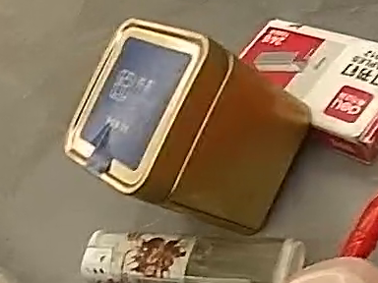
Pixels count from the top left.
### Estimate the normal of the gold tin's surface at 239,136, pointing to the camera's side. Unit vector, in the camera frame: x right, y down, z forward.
(0.59, 0.27, -0.76)

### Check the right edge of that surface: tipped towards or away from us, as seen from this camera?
away

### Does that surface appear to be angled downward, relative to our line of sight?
yep

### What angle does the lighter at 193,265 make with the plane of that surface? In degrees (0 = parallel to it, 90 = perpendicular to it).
64 deg

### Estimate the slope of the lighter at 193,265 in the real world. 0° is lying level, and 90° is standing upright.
2 deg

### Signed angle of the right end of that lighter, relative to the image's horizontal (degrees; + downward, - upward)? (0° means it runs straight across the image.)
3

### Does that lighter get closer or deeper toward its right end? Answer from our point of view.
closer

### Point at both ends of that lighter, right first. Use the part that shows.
306,270 and 80,259

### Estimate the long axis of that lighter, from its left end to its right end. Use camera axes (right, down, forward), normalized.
(0.83, -0.06, -0.55)

